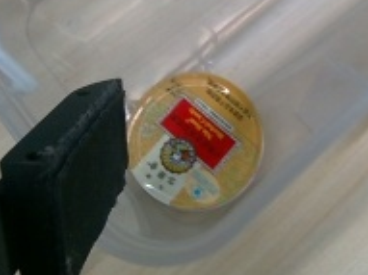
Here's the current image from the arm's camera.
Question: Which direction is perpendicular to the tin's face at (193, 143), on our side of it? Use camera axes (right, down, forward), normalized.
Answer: (-0.11, -0.14, -0.98)

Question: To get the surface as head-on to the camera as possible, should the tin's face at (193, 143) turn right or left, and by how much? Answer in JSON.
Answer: {"turn": "right", "degrees": 5}

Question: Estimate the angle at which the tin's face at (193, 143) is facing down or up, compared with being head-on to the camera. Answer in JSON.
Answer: {"direction": "up", "degrees": 7}

